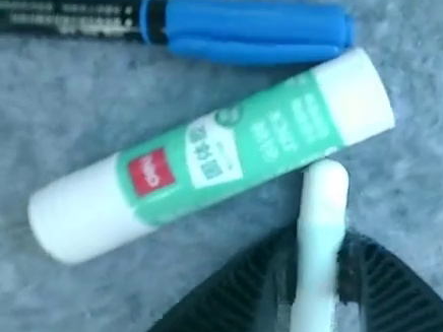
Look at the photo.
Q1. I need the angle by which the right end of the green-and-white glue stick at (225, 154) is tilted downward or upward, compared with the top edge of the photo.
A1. 24° upward

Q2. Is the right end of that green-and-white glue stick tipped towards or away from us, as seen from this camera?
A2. towards us

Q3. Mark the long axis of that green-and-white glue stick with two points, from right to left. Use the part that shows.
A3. (382, 85) and (36, 237)

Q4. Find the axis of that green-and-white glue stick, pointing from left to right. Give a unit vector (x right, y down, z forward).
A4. x=0.88, y=-0.40, z=-0.27

